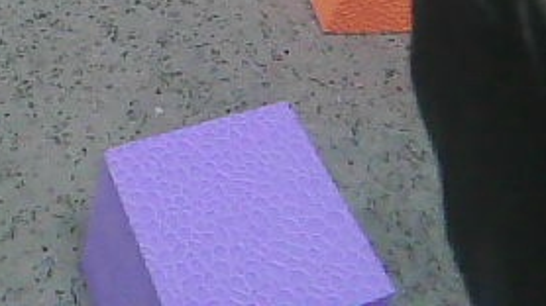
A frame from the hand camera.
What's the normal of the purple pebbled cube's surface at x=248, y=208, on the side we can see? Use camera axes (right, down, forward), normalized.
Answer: (0.23, -0.55, -0.80)
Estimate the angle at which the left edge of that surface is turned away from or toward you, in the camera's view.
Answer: toward by 14°
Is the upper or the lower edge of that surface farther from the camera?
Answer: upper
